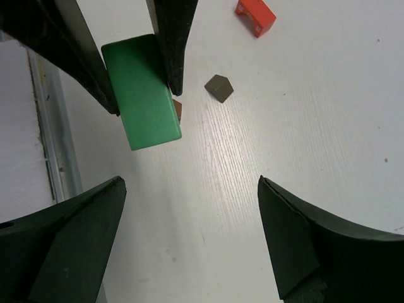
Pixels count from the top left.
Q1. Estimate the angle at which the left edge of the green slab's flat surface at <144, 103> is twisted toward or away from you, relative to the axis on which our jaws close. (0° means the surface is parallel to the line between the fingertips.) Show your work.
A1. Normal (right, down, forward): (0.08, 0.19, -0.98)
Line between the fingertips: (1.00, 0.01, 0.00)
Result: 4° toward me

